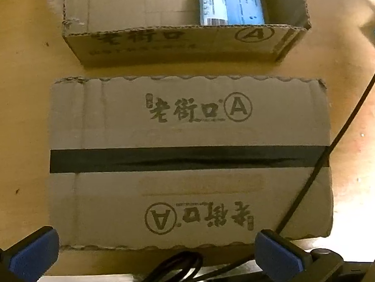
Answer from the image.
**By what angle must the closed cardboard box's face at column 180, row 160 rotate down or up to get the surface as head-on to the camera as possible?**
Turn it 5° down

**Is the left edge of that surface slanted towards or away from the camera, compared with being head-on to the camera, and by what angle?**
5° towards the camera

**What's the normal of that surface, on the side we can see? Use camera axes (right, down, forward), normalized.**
(0.10, -0.15, -0.98)

